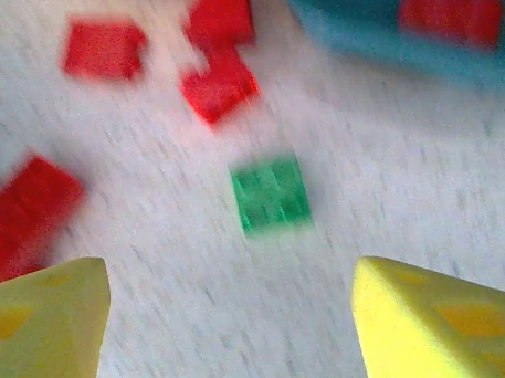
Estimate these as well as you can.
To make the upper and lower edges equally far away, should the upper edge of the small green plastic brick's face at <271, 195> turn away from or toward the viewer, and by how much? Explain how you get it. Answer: Normal (right, down, forward): (-0.05, -0.04, -1.00)
Result: Turn it toward the viewer by 2°
